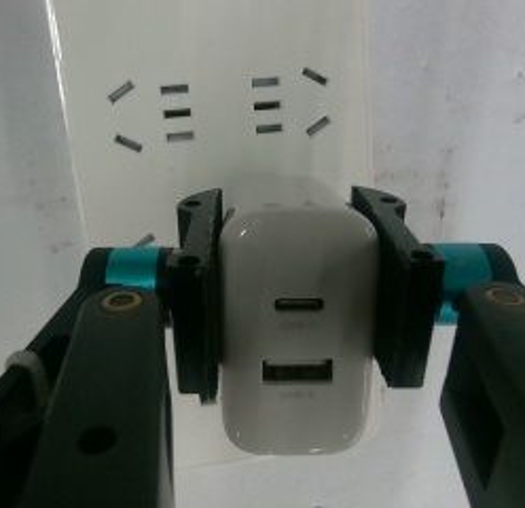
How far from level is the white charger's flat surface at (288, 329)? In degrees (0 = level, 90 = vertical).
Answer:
11 degrees
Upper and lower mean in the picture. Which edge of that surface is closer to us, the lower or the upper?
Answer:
upper
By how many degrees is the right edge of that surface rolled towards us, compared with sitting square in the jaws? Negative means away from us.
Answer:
2
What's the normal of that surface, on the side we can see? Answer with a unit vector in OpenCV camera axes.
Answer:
[-0.01, 0.28, -0.96]
